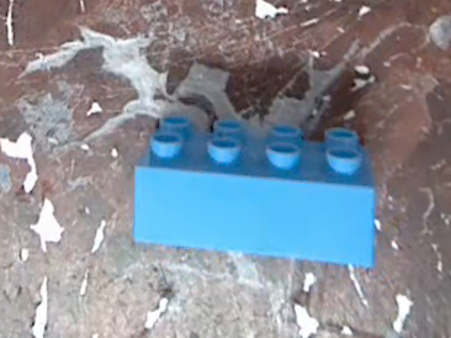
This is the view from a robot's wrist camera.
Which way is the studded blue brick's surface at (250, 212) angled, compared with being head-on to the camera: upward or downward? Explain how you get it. Normal (right, down, forward): x=-0.10, y=0.33, z=-0.94
Result: Down
